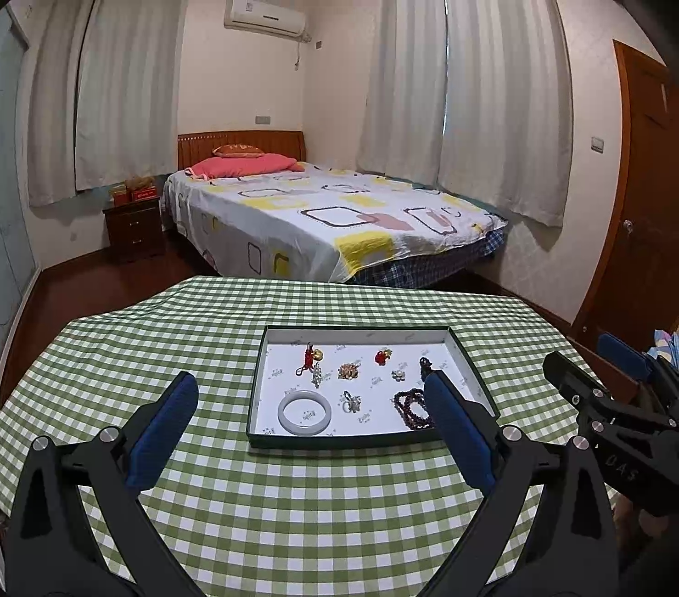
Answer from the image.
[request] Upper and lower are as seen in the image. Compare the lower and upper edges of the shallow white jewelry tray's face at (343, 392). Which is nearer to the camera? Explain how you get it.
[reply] Normal (right, down, forward): (0.09, -0.85, -0.51)
Result: The lower edge.
